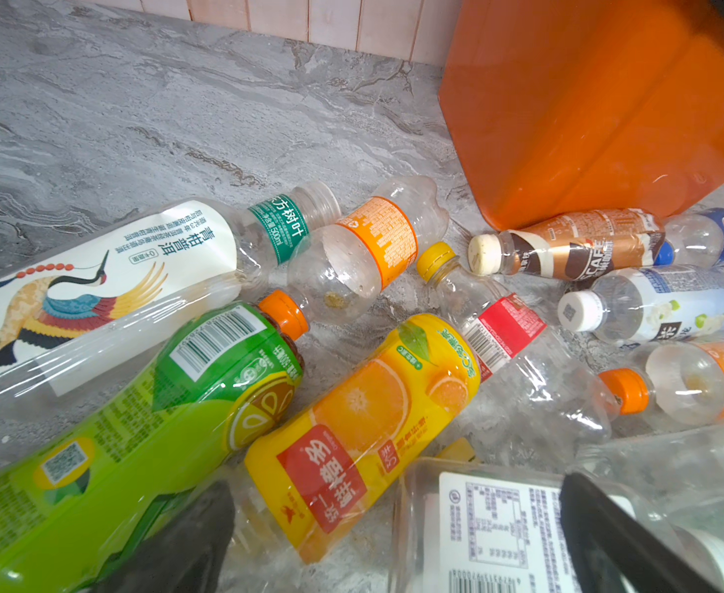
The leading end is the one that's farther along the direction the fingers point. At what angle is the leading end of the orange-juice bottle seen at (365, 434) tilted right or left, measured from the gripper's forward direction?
47 deg right
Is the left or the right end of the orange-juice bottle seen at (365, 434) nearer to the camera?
the left end
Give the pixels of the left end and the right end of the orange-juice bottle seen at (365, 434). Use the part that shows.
(238, 556) and (463, 338)
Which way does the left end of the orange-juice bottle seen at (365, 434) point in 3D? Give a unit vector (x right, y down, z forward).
x=-0.76, y=0.50, z=-0.43
